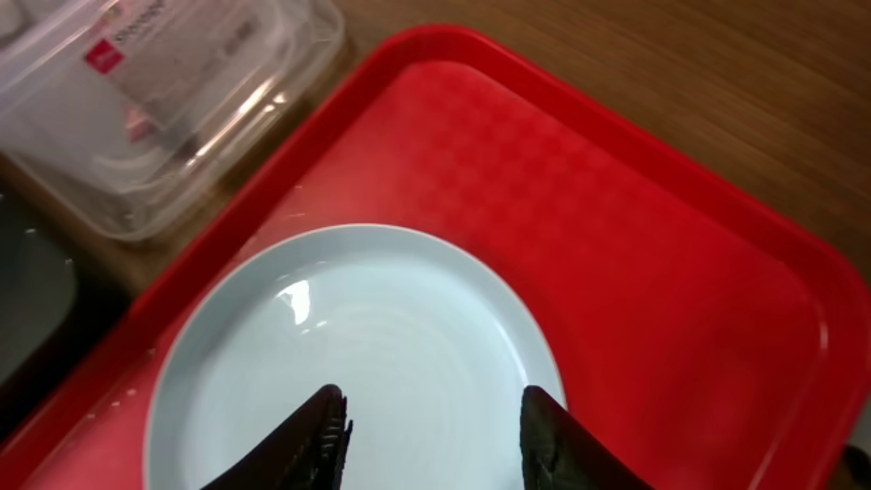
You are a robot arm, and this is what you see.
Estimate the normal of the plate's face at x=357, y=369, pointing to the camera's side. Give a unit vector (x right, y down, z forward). (-0.01, -0.26, -0.97)
